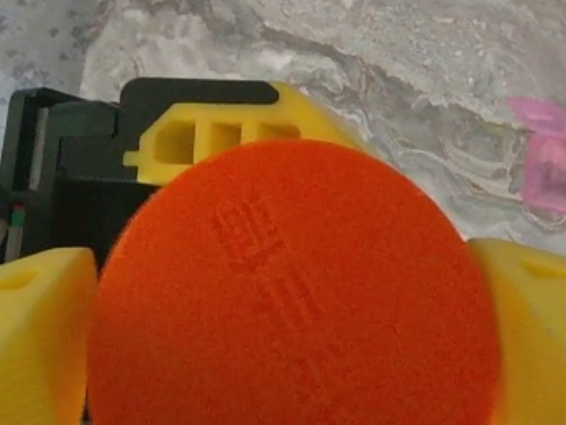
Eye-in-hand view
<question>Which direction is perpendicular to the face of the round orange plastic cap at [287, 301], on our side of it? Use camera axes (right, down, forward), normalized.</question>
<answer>(0.01, -0.01, -1.00)</answer>
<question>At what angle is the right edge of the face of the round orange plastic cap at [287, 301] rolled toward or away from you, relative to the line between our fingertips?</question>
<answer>0 deg</answer>
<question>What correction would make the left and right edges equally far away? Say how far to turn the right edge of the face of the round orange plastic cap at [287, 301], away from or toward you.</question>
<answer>turn it toward me by 1 deg</answer>
